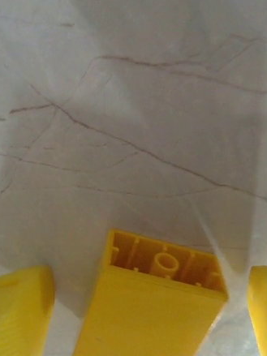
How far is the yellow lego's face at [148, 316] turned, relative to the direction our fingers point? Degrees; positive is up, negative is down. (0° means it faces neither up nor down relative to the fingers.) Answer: 0
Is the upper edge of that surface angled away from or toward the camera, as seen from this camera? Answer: Toward.
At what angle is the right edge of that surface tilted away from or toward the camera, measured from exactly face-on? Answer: Toward by 5 degrees.
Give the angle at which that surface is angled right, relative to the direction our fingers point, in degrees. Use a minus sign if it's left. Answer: -3
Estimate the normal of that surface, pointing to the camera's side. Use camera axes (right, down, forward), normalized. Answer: x=-0.10, y=0.48, z=-0.87
